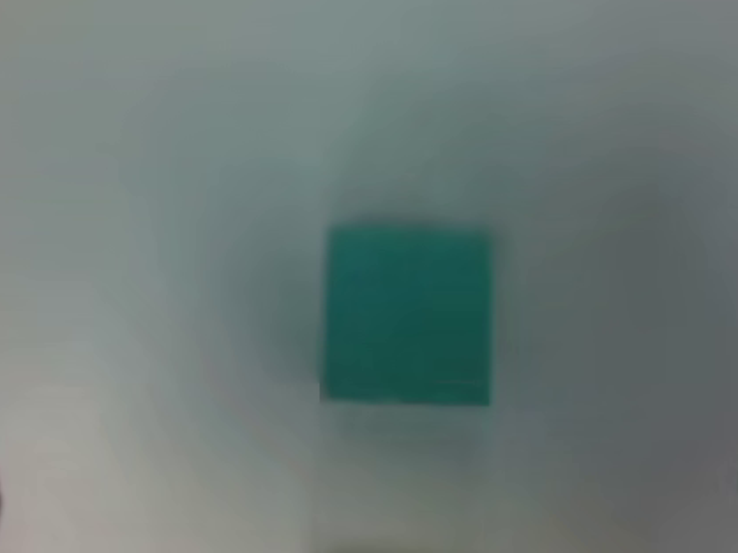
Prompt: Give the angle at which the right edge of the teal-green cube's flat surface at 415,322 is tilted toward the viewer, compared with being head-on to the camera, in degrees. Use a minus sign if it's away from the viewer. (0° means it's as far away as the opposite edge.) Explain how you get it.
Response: Normal (right, down, forward): x=0.10, y=-0.04, z=-0.99
Result: -8

